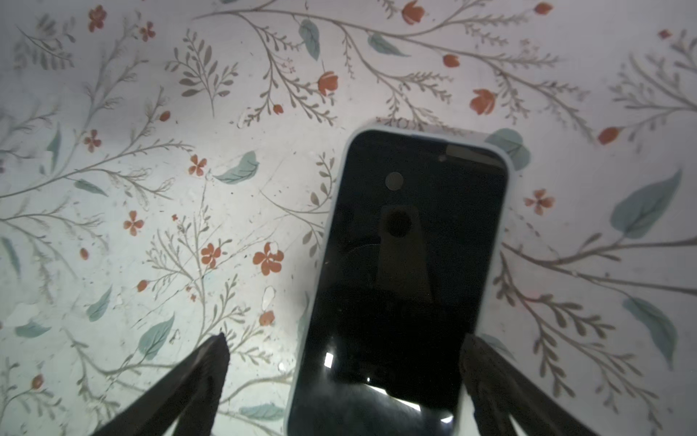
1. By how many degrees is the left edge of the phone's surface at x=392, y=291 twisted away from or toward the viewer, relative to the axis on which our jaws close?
away by 11°
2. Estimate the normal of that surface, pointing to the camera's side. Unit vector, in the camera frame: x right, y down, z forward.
[-0.18, 0.01, -0.98]
